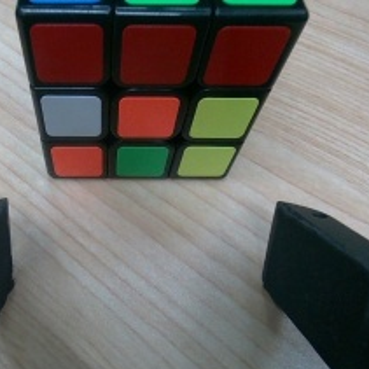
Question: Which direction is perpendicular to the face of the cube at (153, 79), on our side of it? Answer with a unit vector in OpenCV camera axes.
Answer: (0.10, 0.84, -0.53)

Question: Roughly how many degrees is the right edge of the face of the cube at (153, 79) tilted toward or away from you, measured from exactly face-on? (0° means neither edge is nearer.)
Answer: away from me by 6 degrees

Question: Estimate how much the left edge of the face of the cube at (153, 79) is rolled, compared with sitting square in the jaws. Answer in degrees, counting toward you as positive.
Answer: 0

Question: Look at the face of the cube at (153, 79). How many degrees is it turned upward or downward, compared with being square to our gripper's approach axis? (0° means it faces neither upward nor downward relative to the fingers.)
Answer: downward by 43 degrees

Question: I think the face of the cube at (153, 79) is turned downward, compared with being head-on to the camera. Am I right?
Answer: yes

